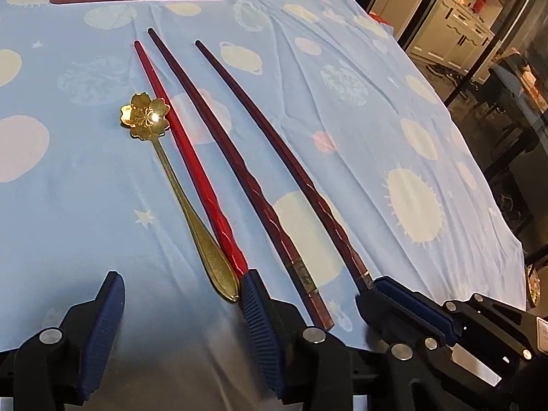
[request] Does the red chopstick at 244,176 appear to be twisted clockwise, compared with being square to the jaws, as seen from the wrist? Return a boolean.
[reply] false
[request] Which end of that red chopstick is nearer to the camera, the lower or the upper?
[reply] lower
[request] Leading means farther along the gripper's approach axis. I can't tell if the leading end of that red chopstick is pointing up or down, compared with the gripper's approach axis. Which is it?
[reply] up
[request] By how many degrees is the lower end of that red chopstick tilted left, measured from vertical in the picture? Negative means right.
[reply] -31
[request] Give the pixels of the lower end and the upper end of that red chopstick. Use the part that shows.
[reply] 327,330 and 149,29
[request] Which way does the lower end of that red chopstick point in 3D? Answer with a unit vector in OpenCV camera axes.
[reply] (0.50, 0.84, -0.23)
